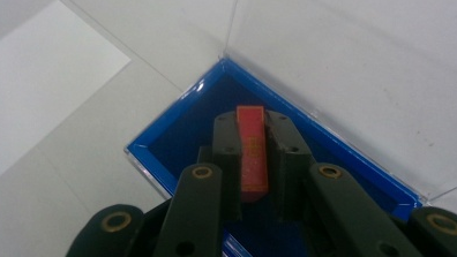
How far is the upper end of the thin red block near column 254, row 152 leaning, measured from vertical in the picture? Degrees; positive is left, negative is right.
1
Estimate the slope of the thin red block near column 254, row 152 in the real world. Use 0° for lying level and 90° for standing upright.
5 degrees
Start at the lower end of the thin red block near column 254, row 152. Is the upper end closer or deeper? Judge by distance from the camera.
deeper
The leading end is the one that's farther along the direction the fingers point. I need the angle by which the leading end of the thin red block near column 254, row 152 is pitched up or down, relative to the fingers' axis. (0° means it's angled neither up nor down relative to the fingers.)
44 degrees up
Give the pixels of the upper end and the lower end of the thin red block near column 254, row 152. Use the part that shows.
column 252, row 105 and column 255, row 201
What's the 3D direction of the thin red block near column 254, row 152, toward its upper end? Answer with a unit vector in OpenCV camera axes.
[0.02, -0.90, 0.43]
